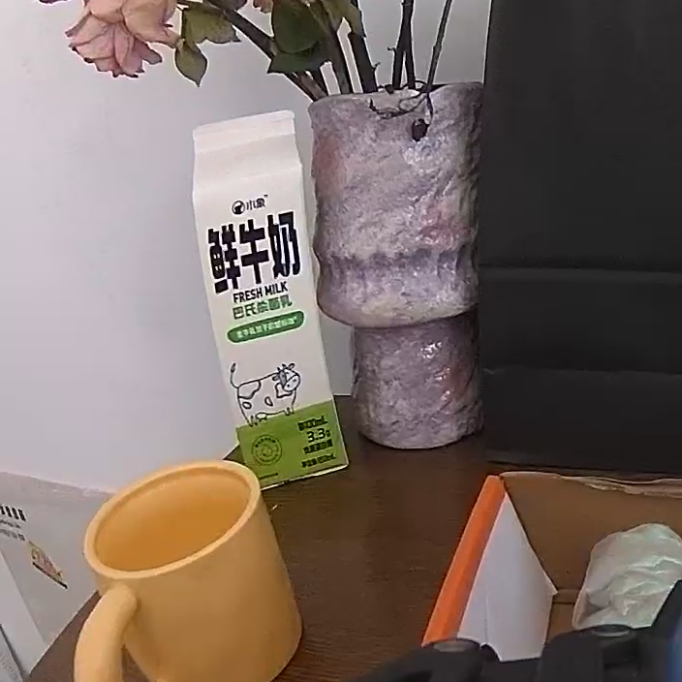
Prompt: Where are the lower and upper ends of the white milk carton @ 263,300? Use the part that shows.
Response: 298,481 and 248,116

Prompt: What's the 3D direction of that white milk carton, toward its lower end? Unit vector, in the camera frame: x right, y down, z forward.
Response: (0.16, 0.95, 0.26)

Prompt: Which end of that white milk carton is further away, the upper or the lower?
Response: lower

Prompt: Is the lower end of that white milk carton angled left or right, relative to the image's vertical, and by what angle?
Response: right by 8°

